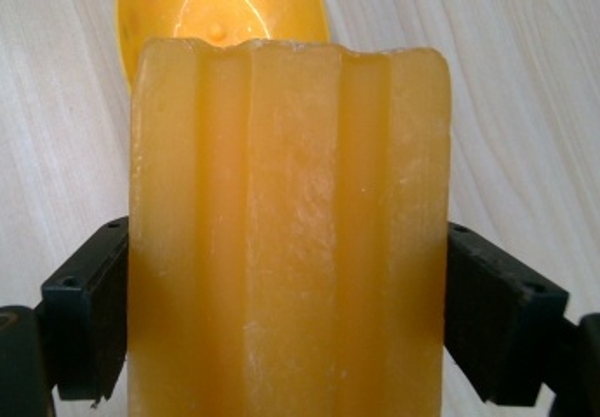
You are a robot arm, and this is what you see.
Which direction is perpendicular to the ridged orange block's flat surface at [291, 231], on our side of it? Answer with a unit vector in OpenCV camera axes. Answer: (0.15, 0.01, -0.99)
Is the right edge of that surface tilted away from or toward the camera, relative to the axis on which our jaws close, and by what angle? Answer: 0 degrees
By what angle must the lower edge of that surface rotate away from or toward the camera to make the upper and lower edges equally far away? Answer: turn it toward the camera by 4 degrees
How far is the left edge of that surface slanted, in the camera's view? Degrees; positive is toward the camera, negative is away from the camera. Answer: 8
